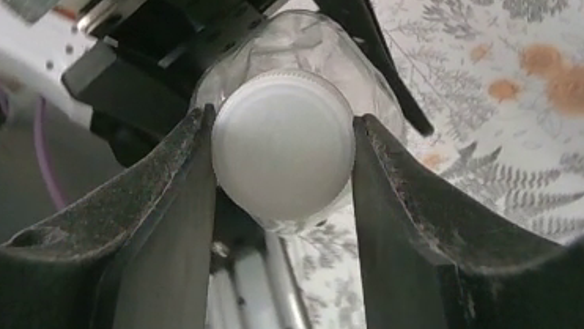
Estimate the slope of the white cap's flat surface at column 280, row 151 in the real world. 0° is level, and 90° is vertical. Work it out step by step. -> Normal (right, down, forward): x=-0.05, y=0.32, z=-0.95
Up: x=-0.43, y=-0.49, z=-0.76
Result: 54°.
